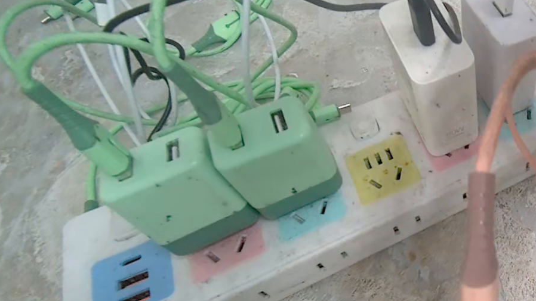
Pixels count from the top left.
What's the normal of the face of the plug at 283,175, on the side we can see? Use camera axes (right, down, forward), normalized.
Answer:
(0.15, 0.72, -0.68)
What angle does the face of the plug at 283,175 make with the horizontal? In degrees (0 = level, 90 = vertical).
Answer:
90°
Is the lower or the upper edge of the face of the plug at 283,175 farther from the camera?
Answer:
the lower edge
